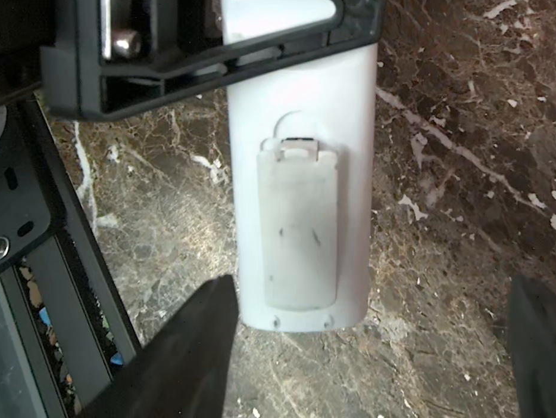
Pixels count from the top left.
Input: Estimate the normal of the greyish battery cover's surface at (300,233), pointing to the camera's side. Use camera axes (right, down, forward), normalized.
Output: x=-0.18, y=0.55, z=-0.82
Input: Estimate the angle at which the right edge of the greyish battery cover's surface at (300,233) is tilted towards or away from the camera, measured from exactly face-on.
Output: 9° towards the camera
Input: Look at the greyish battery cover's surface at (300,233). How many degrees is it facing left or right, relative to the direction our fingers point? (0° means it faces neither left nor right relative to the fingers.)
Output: 0°
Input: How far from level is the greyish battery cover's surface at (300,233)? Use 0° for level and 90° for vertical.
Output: 35°
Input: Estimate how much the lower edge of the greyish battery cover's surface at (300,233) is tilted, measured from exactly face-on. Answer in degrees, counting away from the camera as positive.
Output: 37
